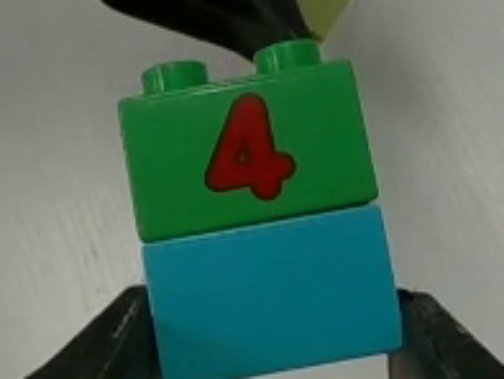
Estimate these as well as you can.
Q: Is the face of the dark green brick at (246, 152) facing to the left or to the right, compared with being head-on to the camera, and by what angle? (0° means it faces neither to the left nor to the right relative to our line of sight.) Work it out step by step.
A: Normal (right, down, forward): [-0.02, -0.10, -0.99]
Result: left by 1°
